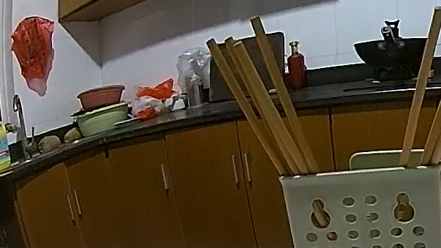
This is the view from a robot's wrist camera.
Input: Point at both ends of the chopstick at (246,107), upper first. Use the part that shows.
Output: (210,38) and (285,174)
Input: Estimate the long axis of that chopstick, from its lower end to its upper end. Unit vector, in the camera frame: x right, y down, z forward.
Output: [-0.53, -0.85, -0.07]
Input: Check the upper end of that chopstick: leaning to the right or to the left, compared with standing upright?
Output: to the left
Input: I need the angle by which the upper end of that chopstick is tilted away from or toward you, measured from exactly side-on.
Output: toward me by 4°
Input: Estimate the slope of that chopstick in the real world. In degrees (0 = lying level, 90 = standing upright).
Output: 67°
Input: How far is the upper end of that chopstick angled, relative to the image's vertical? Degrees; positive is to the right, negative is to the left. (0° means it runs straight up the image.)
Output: -29
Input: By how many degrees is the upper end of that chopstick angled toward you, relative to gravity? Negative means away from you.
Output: 2
